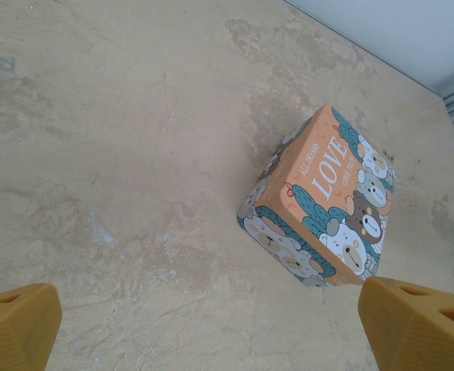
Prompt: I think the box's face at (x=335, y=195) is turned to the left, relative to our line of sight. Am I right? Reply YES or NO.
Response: NO

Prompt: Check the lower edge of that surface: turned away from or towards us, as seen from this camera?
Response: towards

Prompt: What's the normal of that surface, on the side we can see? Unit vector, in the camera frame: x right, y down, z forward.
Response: (0.52, -0.36, -0.77)

